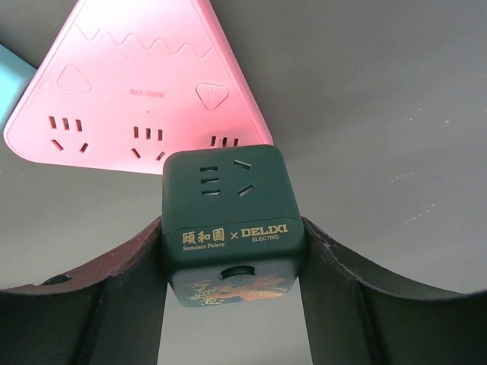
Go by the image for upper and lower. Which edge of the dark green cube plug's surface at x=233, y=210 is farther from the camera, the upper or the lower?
The upper edge
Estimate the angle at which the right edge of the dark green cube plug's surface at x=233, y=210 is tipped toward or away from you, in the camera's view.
Away from me by 1 degree
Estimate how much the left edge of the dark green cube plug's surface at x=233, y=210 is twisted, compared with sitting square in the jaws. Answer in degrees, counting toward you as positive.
1
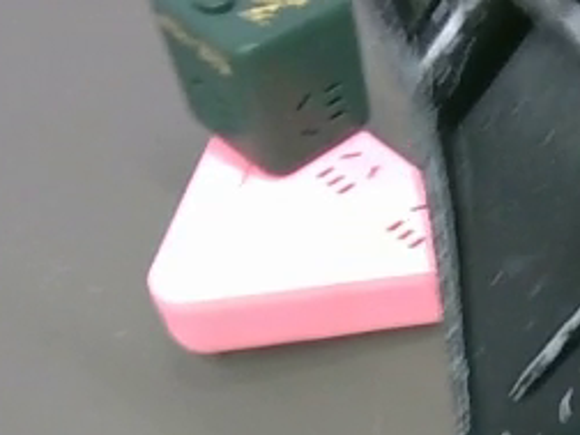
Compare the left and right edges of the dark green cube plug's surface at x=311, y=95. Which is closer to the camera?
The left edge
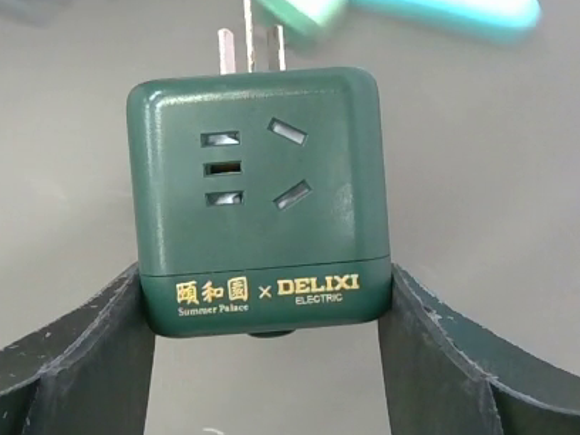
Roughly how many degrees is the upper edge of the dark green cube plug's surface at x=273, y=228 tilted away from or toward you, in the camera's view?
Toward me by 6 degrees
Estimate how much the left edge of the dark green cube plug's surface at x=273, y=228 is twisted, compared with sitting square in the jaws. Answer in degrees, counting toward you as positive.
2
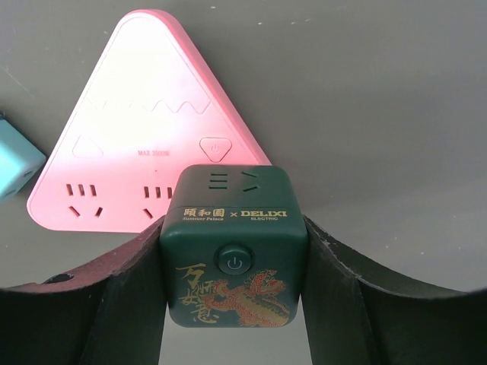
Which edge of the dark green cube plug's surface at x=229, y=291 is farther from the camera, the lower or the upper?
The lower edge
